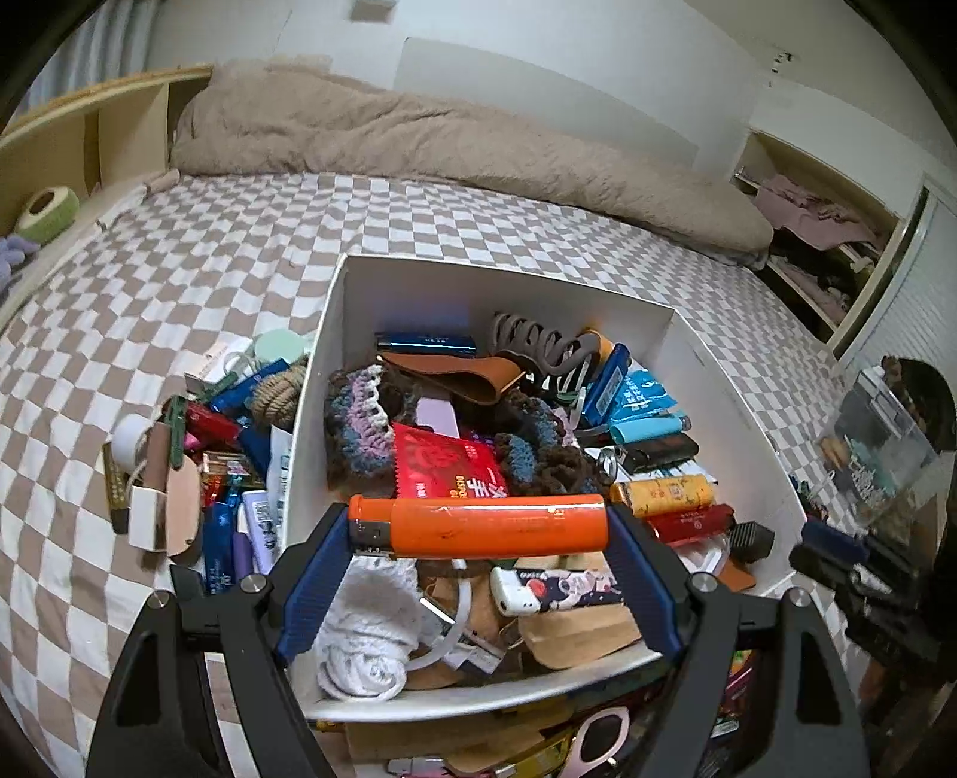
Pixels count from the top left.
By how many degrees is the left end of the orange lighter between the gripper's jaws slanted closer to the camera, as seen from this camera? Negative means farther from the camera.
-1
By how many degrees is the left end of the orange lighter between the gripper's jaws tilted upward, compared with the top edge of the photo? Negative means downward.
0
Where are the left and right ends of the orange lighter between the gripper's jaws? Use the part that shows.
(348, 525) and (607, 524)
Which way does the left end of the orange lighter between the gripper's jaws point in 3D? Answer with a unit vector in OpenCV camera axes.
[-1.00, 0.01, 0.00]
